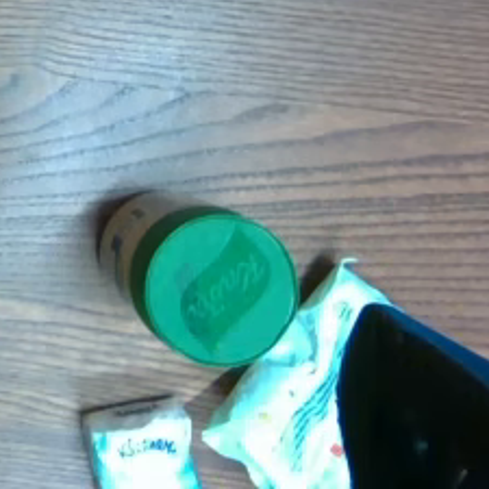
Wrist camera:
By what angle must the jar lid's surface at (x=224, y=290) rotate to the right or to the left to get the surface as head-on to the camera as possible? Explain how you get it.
Normal (right, down, forward): x=0.38, y=0.18, z=-0.91
Result: turn it 21 degrees to the left
